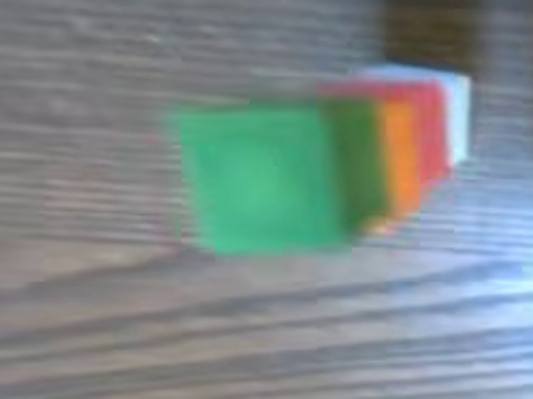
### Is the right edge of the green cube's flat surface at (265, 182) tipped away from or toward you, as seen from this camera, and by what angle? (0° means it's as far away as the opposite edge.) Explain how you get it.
Normal (right, down, forward): (-0.38, 0.23, -0.89)
Result: 23° toward me

